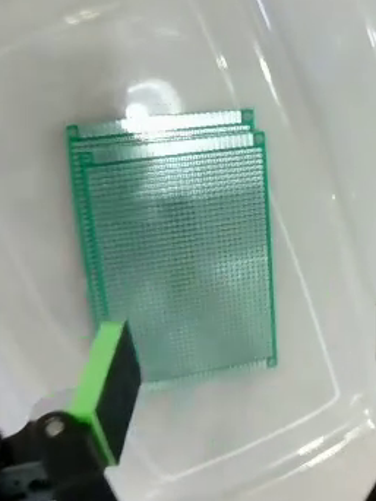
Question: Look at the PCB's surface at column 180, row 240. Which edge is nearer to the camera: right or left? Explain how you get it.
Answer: Normal (right, down, forward): x=0.18, y=0.33, z=-0.93
Result: The left edge

